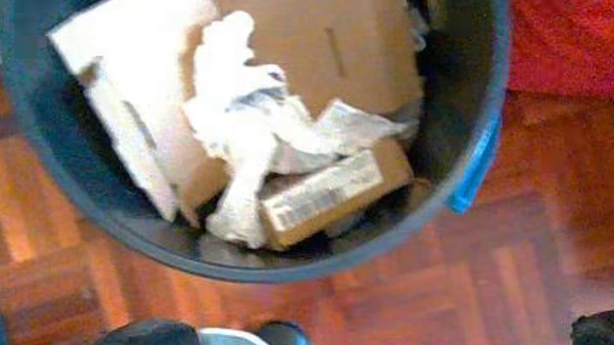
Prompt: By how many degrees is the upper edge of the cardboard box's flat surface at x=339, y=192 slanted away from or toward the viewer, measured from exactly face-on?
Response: Away from the viewer by 7°

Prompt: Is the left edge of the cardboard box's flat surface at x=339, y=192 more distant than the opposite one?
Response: No

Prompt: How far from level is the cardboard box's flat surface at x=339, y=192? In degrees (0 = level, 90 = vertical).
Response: 11°

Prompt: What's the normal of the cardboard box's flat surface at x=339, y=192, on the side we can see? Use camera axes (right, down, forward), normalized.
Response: [0.14, -0.15, -0.98]

